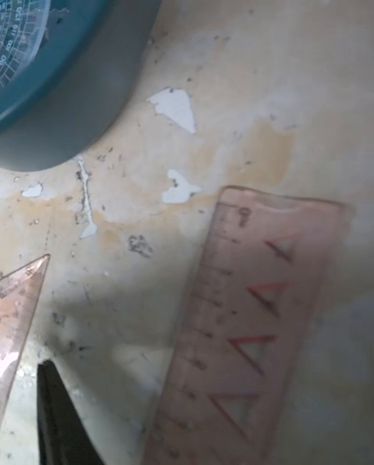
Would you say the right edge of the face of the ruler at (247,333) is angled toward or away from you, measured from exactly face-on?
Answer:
away from me
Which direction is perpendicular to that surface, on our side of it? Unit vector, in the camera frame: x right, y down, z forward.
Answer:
(0.08, -0.06, -0.99)
